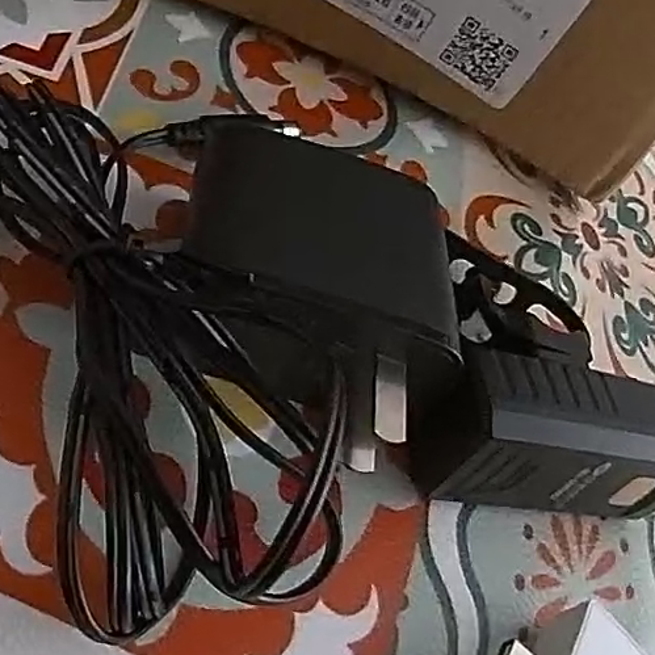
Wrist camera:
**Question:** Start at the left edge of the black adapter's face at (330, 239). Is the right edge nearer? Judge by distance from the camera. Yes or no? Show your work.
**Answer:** Normal (right, down, forward): [0.41, -0.55, -0.73]
Result: no

